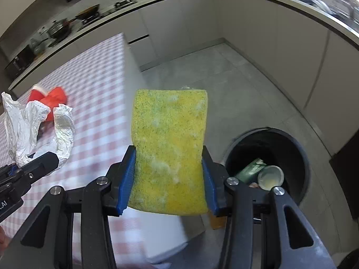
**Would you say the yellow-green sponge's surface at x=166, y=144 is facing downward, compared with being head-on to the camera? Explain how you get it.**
Normal (right, down, forward): [-0.07, -0.30, -0.95]
Result: No.

